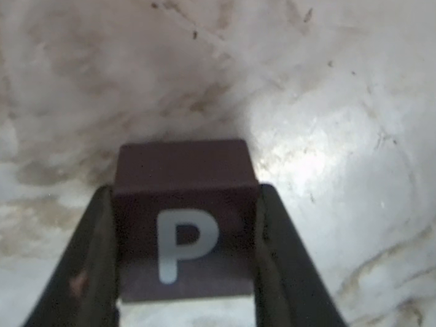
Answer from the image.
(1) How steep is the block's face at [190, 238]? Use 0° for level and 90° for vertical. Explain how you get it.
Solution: Normal (right, down, forward): (0.11, 0.56, -0.82)
Up: (0.14, 0.59, -0.80)
Result: 3 degrees
